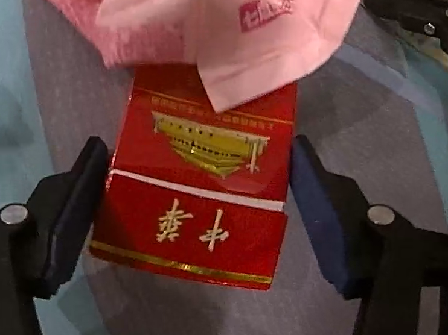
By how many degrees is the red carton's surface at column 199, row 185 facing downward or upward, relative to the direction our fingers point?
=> Up by 44 degrees.
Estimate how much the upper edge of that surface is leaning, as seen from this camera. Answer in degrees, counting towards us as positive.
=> -7
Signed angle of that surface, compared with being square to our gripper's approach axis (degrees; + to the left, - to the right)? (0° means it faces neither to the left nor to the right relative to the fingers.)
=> -6
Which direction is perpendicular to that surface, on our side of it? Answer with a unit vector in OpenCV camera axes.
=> x=0.15, y=-0.18, z=-0.97
